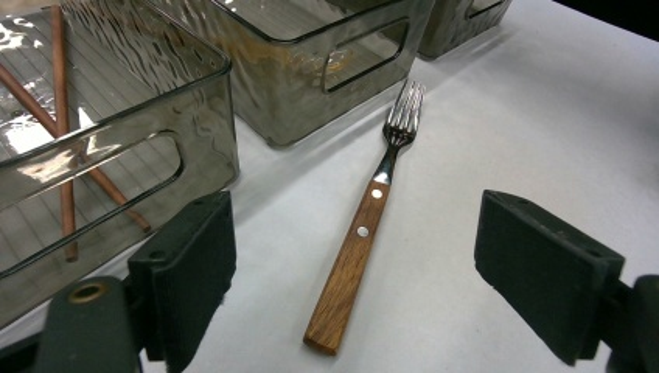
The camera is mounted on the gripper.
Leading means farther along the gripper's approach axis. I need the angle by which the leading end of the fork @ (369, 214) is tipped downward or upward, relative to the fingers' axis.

Up by 29°.

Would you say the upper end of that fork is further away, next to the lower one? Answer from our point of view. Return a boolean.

True

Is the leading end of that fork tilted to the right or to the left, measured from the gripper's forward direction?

Right.

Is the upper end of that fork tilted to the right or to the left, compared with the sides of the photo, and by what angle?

Right by 21°.

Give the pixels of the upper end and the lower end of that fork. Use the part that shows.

(419, 83) and (317, 350)

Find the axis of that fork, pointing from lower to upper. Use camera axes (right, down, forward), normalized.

(0.36, -0.68, 0.64)

